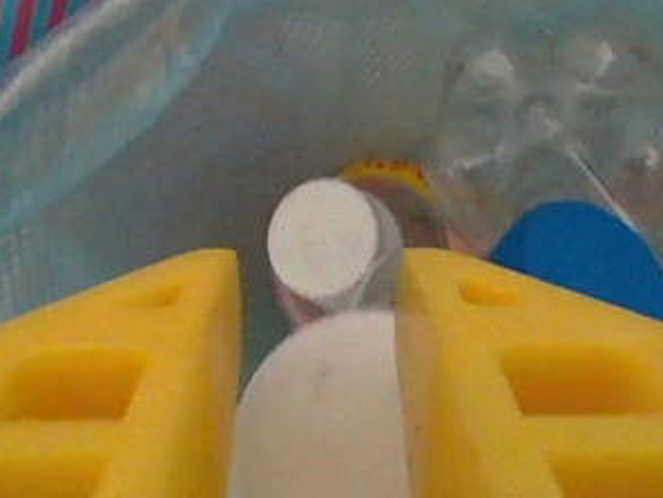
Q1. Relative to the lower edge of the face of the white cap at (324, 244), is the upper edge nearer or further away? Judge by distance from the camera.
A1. Further away.

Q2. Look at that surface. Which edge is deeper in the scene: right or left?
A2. Left.

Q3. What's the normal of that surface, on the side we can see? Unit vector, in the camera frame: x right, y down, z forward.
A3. x=-0.24, y=-0.21, z=-0.95

